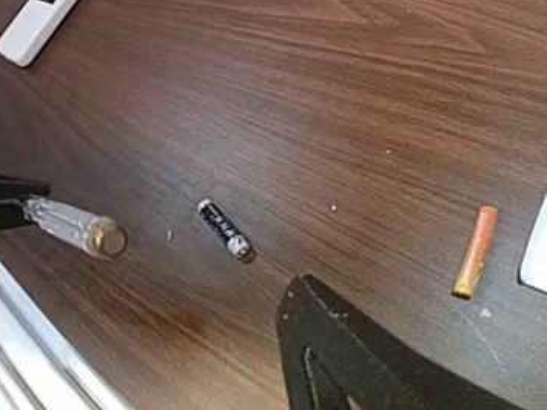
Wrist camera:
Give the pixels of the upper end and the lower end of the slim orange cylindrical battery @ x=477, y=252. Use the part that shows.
x=490, y=206 and x=461, y=298
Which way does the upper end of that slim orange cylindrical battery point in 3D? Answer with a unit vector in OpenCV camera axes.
(0.40, -0.89, 0.21)
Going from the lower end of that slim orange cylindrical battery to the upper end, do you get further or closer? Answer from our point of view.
further
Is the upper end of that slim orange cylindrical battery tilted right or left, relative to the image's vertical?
right
